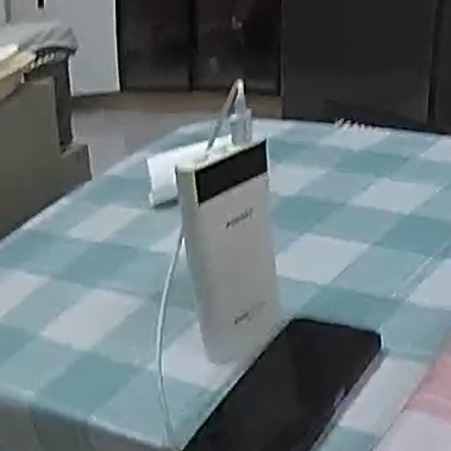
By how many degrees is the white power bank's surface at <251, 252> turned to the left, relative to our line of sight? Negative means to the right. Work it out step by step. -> Normal (right, down, forward): (0.58, 0.21, -0.79)
Result: -39
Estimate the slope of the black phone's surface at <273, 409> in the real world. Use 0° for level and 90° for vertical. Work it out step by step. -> Normal (right, down, forward): (-0.15, -0.90, -0.42)
Up: (-0.15, -0.91, -0.39)
Result: 1 degree.
